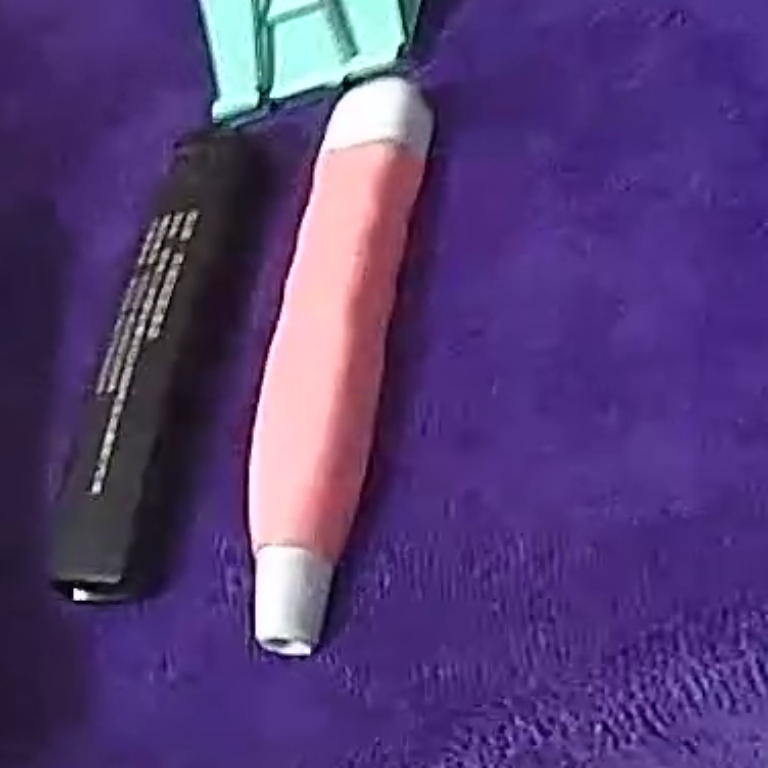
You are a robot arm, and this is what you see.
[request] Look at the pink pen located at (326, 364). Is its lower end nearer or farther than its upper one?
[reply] Nearer
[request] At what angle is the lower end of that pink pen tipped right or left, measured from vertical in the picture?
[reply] Left by 11°
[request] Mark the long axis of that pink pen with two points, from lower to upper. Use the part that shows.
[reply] (283, 656) and (399, 78)
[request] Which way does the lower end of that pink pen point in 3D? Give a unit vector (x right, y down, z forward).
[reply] x=-0.16, y=0.88, z=-0.45
